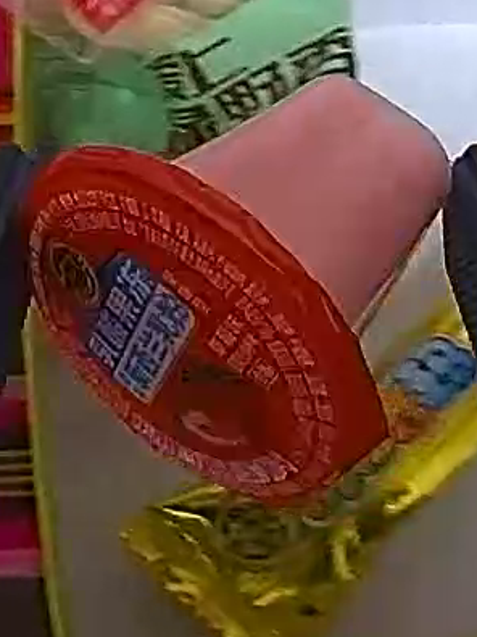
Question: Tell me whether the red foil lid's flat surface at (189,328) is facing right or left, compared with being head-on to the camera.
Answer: left

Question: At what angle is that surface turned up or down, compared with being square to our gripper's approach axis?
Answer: 3 degrees down

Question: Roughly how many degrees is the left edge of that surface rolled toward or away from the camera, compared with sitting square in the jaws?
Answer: 33 degrees away

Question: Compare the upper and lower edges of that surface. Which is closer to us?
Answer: upper

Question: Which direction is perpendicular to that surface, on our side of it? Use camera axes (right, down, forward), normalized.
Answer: [-0.53, 0.56, -0.64]

